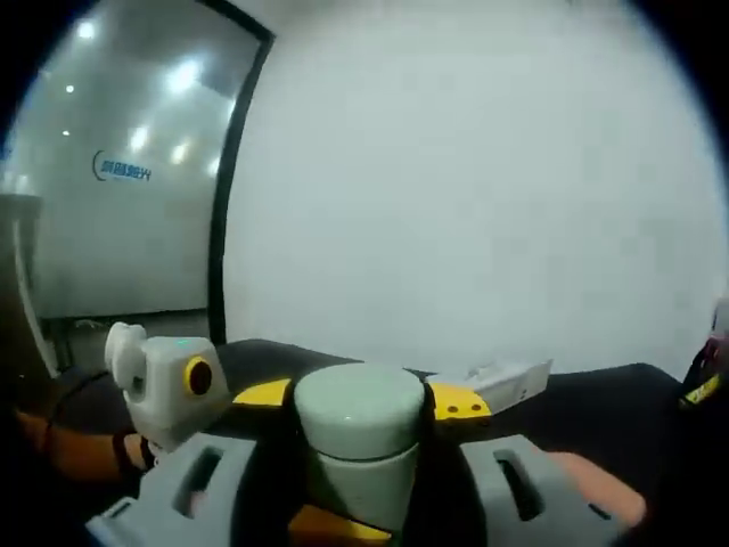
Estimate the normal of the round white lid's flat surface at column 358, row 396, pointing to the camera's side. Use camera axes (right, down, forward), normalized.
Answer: x=-0.02, y=-1.00, z=-0.09
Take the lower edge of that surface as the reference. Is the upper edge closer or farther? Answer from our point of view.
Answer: Farther
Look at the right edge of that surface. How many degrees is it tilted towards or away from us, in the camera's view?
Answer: 2° towards
